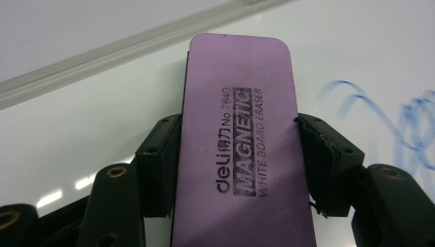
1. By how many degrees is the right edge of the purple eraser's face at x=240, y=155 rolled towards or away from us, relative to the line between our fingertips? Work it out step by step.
Normal (right, down, forward): [0.06, -0.36, -0.93]
Line between the fingertips: [1.00, 0.00, 0.00]
Result: away from us by 3 degrees
